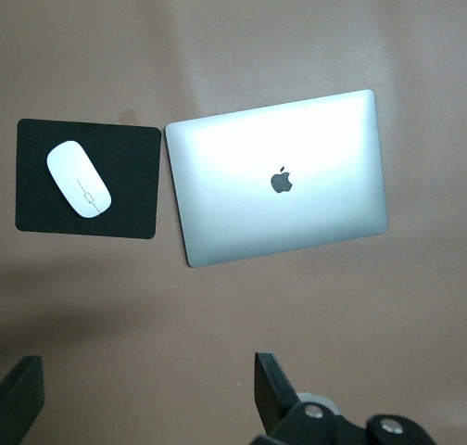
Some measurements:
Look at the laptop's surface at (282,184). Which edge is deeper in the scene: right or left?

right

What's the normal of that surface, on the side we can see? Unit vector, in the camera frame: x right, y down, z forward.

x=0.18, y=0.10, z=-0.98

